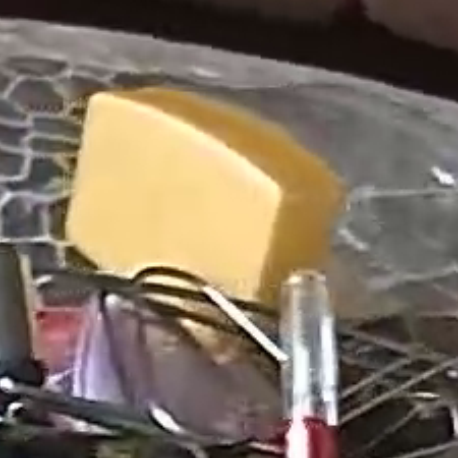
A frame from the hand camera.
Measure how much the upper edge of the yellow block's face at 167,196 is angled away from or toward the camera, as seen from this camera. Toward by 7 deg.
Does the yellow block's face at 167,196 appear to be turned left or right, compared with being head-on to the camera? Left.
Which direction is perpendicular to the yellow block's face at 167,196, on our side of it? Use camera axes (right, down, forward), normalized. x=-0.68, y=0.10, z=-0.72
